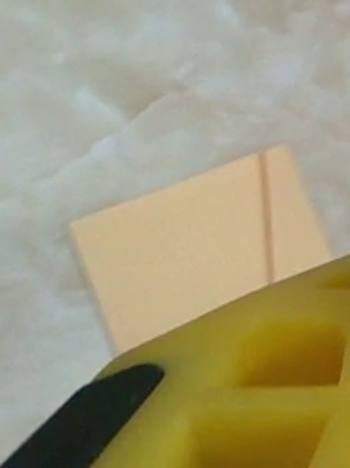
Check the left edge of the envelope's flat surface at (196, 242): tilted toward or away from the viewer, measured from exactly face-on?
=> toward the viewer
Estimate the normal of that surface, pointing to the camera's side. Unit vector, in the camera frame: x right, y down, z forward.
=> (0.38, -0.19, -0.90)
